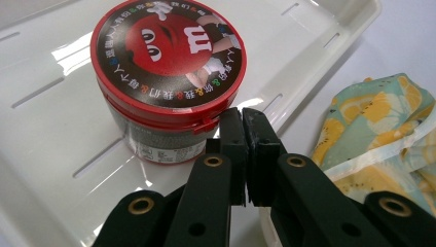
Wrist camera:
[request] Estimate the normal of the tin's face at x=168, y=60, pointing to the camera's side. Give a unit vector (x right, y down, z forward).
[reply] (0.21, -0.36, -0.91)
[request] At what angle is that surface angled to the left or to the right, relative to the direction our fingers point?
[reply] Right by 16°.
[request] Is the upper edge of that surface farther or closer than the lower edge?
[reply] Farther.
